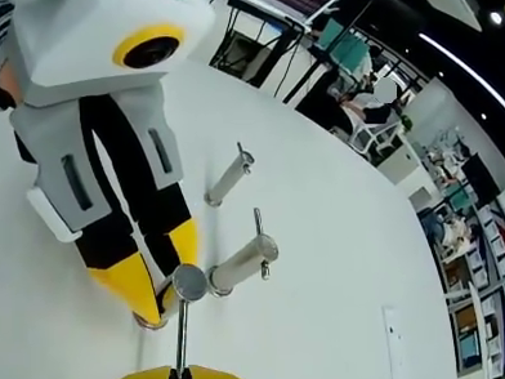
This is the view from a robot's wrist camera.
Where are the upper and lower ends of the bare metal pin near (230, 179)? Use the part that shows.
(252, 153) and (208, 204)
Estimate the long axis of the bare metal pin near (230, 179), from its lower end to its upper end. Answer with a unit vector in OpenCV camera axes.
(0.59, -0.58, -0.56)
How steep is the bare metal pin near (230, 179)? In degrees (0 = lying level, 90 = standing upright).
89°
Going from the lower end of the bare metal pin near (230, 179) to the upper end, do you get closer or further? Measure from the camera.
Closer
